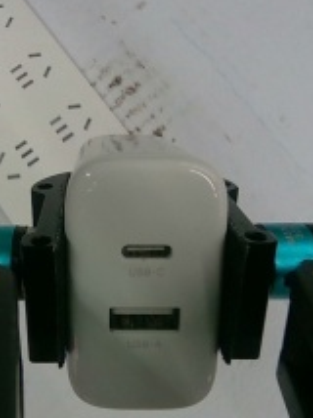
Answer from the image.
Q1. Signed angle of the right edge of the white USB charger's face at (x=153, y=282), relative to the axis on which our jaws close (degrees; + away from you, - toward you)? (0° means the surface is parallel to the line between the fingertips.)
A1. -1

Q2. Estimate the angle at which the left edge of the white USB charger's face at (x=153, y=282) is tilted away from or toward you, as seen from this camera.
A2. toward by 9°

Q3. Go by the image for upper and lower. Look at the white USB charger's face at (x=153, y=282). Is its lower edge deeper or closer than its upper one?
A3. deeper

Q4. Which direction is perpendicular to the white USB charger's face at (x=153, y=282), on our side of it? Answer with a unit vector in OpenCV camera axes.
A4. x=0.15, y=0.26, z=-0.95

